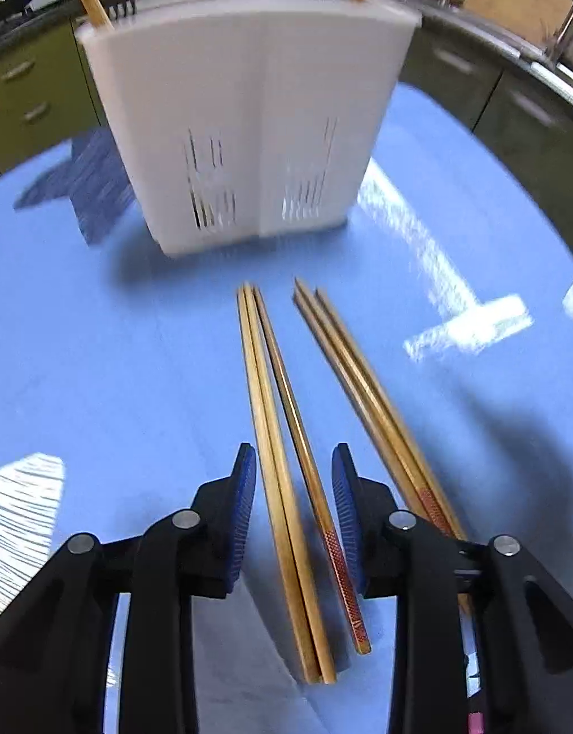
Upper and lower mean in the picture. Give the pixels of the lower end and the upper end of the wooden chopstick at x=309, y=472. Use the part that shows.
x=365, y=653 and x=255, y=287
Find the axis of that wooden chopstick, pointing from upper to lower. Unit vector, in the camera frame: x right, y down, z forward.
x=0.27, y=0.91, z=-0.30
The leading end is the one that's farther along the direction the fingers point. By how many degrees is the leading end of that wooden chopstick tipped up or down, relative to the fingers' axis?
Up by 57 degrees
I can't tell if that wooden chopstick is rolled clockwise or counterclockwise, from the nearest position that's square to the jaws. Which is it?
Counterclockwise
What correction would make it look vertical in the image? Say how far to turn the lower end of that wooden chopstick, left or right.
Turn it left by 17 degrees
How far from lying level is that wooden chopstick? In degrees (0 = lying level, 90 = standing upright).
0 degrees
